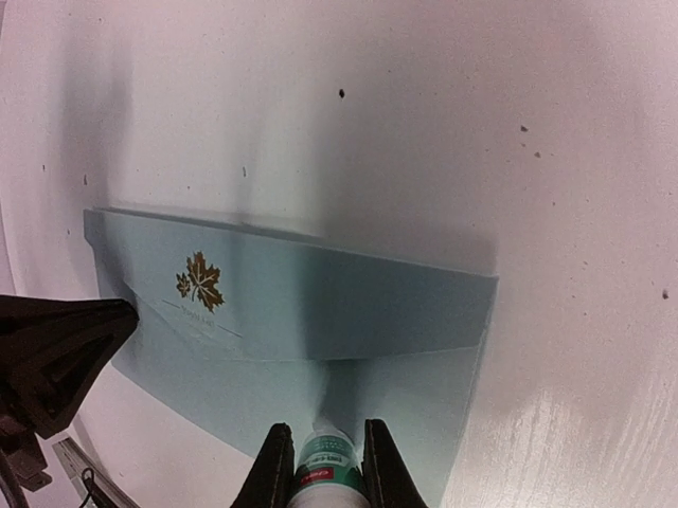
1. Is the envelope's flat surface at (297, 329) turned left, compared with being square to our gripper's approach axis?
yes
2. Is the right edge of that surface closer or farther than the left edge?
closer
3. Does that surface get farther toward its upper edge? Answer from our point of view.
no
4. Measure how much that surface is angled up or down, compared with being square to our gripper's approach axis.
12 deg up
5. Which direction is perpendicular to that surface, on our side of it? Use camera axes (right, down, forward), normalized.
x=-0.48, y=0.21, z=-0.85
